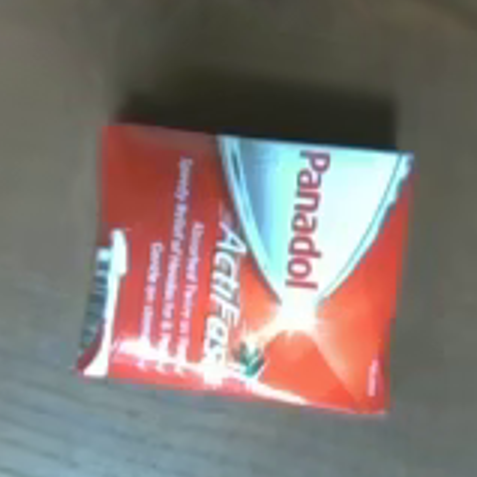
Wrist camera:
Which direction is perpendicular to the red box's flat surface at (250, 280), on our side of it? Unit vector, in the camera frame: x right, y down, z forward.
x=0.08, y=0.02, z=-1.00
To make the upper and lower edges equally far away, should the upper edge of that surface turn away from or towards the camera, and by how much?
turn it away from the camera by 4 degrees
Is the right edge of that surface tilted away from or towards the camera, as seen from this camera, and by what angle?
away by 5 degrees
